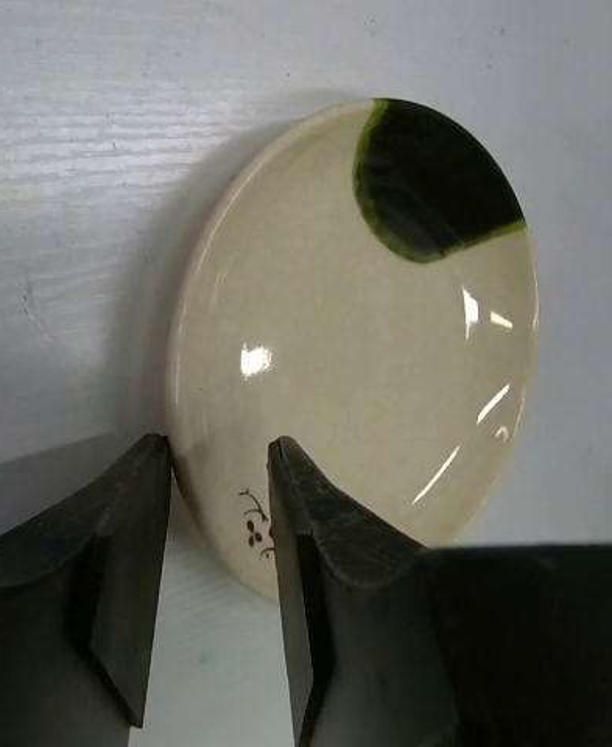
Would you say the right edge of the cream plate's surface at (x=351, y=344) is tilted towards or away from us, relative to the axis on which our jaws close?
Away
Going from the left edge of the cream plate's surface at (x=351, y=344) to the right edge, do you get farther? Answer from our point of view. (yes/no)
Yes
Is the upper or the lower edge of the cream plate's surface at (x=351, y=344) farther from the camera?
Lower
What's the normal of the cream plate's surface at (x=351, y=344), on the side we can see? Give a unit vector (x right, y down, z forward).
x=0.62, y=0.18, z=-0.76
